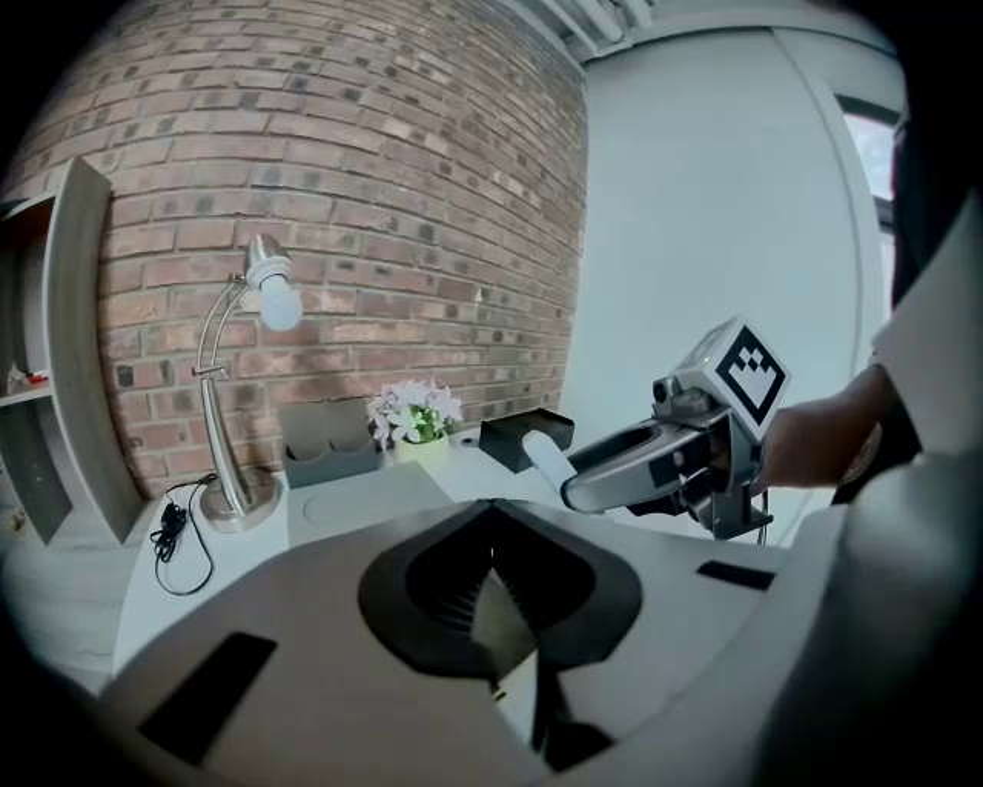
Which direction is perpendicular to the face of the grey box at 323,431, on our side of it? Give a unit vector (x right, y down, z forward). [0.65, 0.06, -0.76]
